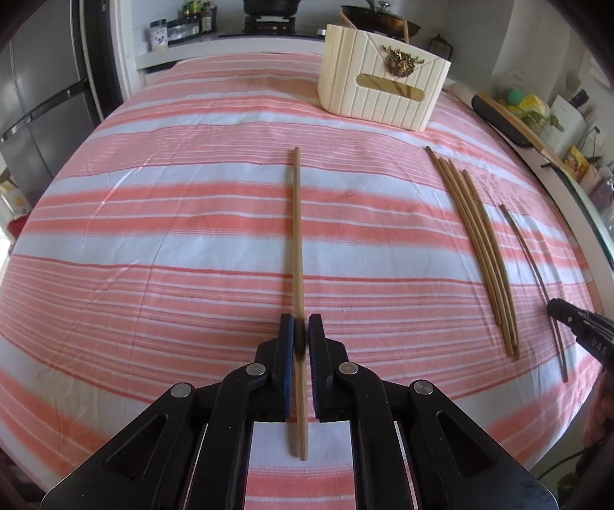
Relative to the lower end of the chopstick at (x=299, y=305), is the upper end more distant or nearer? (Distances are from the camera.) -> more distant
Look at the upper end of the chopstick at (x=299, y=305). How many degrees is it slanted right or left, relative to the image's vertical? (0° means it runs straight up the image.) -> left by 1 deg
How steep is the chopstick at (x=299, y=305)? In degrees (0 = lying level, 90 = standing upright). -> 1 deg
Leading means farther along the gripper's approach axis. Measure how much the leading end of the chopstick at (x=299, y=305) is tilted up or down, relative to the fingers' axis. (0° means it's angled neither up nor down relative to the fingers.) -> up by 42 deg
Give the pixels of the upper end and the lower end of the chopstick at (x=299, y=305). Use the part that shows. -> (x=295, y=147) and (x=302, y=460)
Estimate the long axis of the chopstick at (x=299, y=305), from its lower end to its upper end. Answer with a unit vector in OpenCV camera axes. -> [-0.04, -0.83, 0.55]
